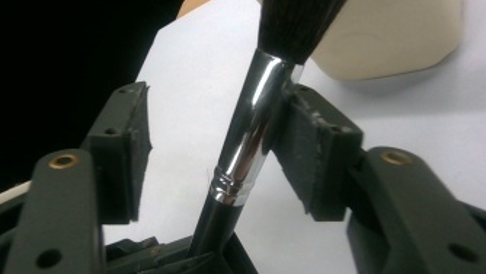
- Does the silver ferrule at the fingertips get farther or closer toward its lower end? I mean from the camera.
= farther
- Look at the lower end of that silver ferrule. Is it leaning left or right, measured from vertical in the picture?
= left
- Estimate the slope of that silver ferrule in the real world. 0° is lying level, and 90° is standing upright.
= 26°
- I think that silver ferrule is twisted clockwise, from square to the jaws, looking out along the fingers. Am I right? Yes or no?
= yes
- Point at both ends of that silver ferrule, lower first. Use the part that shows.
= (229, 205) and (274, 54)
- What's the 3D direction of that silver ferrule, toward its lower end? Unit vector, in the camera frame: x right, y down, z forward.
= (-0.27, 0.91, 0.32)
